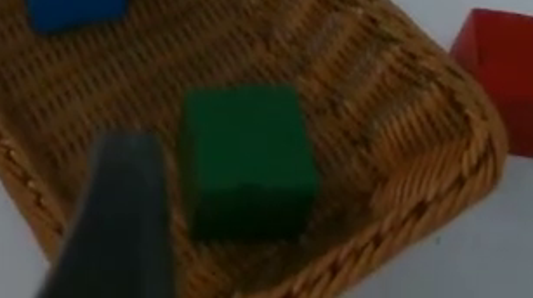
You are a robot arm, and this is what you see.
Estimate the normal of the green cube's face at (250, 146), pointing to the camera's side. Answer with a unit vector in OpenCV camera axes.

x=0.18, y=-0.49, z=-0.86

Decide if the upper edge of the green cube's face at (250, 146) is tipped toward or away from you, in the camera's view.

away from me

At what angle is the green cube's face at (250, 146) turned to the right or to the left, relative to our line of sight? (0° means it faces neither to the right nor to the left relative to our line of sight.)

11° to the right

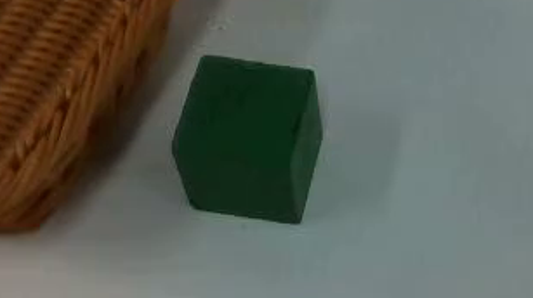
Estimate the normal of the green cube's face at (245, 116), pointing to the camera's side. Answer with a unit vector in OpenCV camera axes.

x=-0.14, y=-0.54, z=-0.83

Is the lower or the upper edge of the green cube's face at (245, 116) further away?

the upper edge

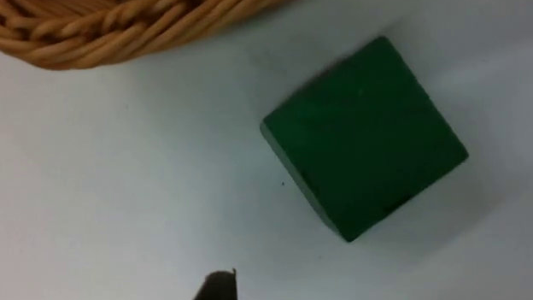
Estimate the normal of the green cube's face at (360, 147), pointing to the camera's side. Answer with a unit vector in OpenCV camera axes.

x=0.00, y=-0.09, z=-1.00

